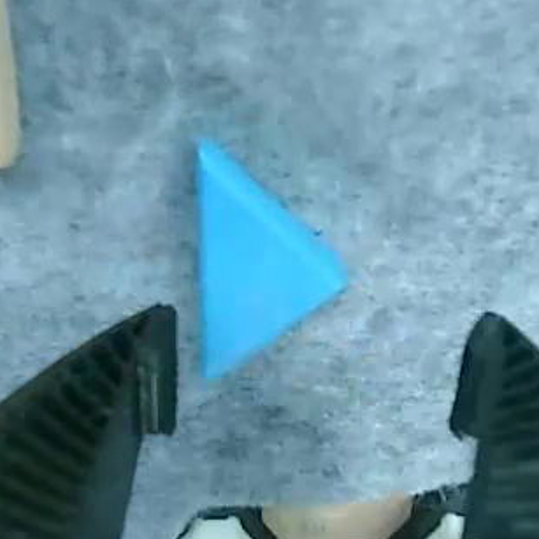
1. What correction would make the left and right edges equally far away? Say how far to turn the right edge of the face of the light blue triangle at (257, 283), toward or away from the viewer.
Turn it toward the viewer by 3°.
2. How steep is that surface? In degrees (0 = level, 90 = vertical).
3°.
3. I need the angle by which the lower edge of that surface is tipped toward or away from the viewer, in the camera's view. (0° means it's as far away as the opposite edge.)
Away from the viewer by 34°.
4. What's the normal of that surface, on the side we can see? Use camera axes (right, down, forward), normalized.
[0.05, 0.54, -0.84]
